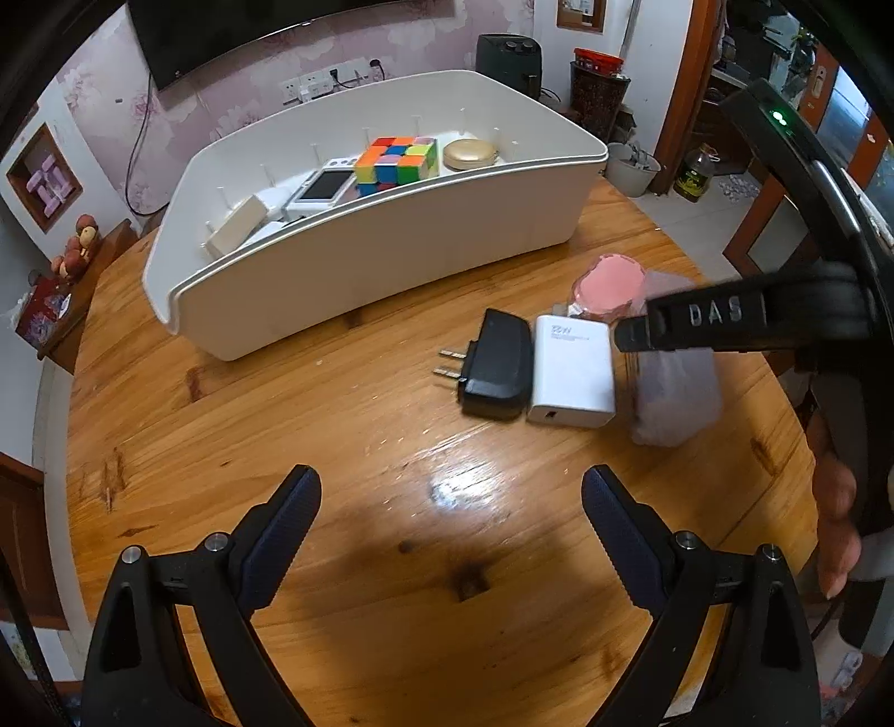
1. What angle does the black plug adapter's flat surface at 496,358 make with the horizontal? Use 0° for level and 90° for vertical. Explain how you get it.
Normal (right, down, forward): (0.02, -0.46, -0.89)
Up: (-0.04, -0.46, -0.89)
Result: 3 degrees.
